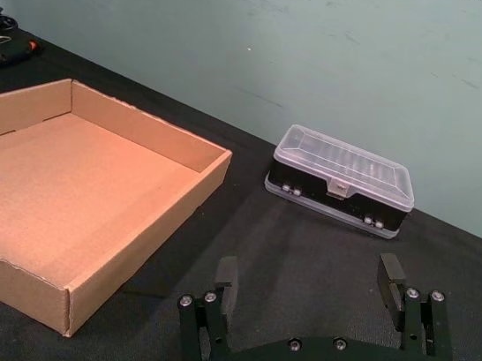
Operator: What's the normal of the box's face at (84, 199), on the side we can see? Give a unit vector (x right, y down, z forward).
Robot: (0.25, -0.80, -0.55)
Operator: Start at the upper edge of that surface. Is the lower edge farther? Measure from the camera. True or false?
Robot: False.
